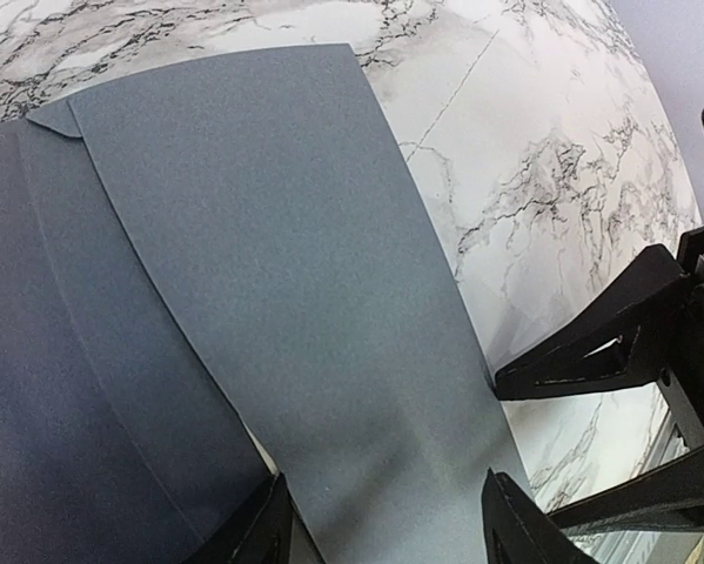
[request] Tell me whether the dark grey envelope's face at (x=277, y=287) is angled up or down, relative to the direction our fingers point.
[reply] Up.
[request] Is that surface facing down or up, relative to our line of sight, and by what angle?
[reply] 8° up.
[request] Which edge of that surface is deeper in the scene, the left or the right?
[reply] Right.
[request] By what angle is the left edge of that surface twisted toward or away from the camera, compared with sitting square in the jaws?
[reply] 33° toward.
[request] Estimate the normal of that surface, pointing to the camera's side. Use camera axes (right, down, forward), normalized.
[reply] [0.47, -0.14, -0.87]
